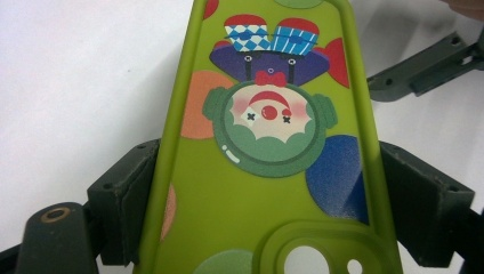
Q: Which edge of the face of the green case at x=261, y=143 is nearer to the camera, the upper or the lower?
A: The lower edge
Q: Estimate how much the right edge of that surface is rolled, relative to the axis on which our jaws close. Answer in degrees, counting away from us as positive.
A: 1
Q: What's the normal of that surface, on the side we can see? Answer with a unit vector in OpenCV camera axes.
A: x=0.02, y=-0.42, z=-0.91
